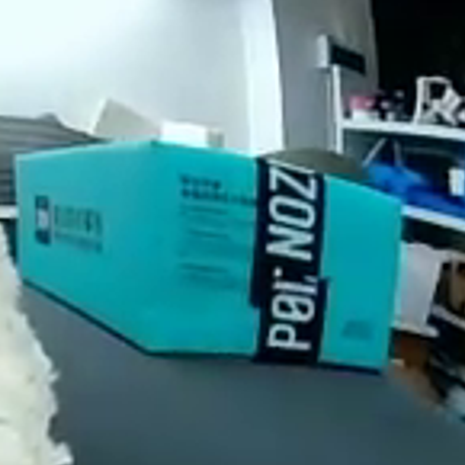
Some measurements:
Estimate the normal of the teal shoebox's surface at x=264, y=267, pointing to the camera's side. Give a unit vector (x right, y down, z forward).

[0.53, 0.09, -0.85]

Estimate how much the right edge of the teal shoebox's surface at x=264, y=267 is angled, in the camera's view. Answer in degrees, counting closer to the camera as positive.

-34

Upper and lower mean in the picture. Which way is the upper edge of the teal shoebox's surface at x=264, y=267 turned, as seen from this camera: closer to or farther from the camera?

closer

